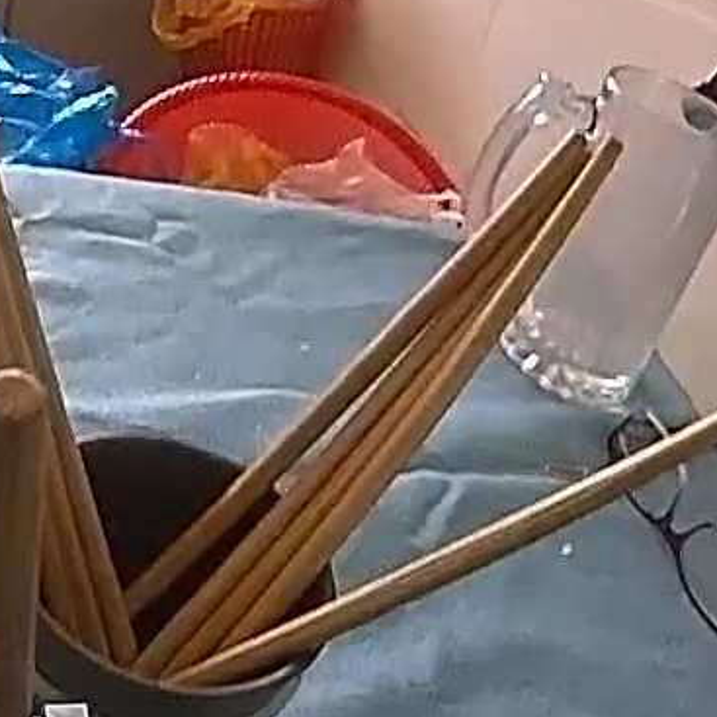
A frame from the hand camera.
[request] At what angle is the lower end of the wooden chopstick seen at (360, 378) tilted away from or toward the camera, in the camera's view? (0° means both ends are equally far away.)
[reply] 3 degrees away
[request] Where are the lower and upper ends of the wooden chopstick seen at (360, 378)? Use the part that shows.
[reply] (126, 606) and (583, 144)
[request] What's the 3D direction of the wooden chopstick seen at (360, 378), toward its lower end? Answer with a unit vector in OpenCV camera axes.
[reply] (-0.71, 0.71, 0.04)
